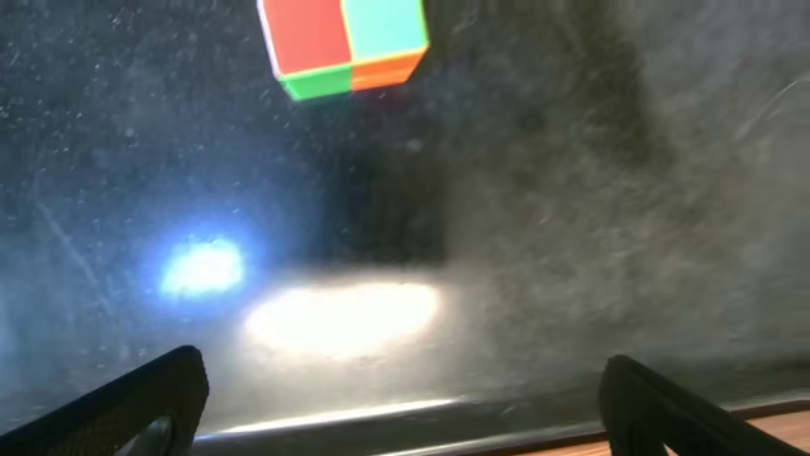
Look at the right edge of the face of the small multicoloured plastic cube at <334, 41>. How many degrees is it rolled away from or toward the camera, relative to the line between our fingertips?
7° away

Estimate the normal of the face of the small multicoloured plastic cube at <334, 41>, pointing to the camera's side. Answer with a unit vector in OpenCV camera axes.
[0.12, 0.14, -0.98]

